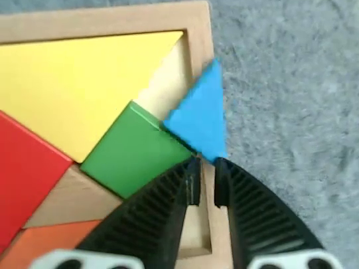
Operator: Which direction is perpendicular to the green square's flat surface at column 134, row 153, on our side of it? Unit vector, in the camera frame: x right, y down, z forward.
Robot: x=-0.01, y=0.30, z=-0.95
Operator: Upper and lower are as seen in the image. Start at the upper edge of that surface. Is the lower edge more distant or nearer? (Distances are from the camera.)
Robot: more distant
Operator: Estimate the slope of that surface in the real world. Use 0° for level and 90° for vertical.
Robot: 2°
